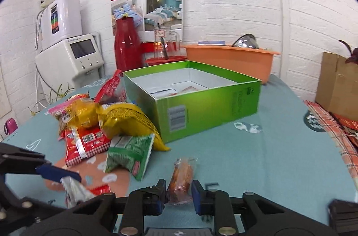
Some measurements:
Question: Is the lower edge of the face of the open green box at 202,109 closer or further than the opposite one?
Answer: further

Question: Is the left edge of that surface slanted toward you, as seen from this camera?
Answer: yes

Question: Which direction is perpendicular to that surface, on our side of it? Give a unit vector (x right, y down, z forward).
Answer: (0.45, 0.40, -0.80)

